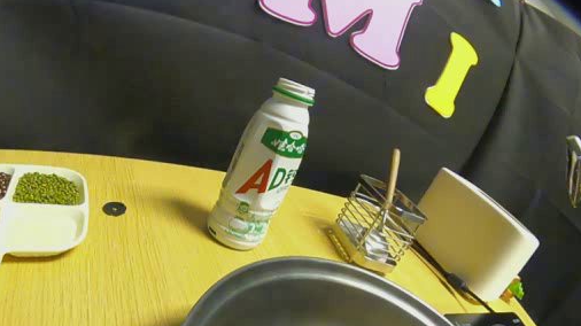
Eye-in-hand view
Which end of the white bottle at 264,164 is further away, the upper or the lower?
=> Lower.
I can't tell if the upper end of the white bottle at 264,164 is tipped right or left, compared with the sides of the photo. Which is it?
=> Right.
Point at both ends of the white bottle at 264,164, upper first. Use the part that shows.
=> 296,82 and 229,246
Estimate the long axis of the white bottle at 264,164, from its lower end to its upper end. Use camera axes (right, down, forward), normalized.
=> [0.37, -0.92, -0.15]
